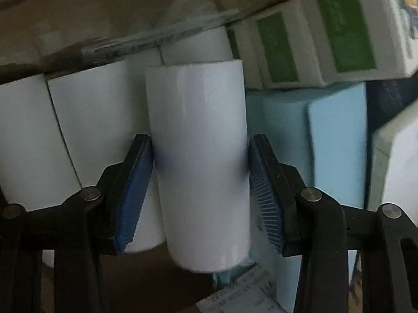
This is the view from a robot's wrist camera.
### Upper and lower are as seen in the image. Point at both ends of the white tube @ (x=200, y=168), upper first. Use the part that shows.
(x=191, y=64) and (x=210, y=272)

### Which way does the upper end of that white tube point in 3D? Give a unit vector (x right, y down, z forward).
x=-0.08, y=-0.93, z=-0.35

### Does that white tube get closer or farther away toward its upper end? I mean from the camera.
Closer.

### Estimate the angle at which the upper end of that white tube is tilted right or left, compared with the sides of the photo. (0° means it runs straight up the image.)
5 degrees left.

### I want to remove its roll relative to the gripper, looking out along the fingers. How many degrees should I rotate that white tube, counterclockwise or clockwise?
Turn it 5 degrees clockwise.

